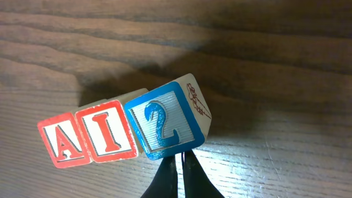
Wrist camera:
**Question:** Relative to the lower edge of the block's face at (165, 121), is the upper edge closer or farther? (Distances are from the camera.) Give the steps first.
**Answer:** Normal (right, down, forward): x=-0.27, y=0.22, z=-0.94
Result: closer

